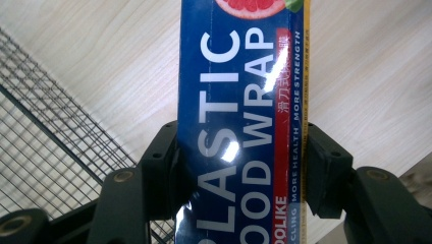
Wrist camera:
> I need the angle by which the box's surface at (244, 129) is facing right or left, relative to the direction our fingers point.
9 deg left.
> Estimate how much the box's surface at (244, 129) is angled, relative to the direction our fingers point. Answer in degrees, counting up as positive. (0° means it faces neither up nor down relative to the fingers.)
19
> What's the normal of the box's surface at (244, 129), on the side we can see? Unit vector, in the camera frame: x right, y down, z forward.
(-0.14, -0.03, -0.99)
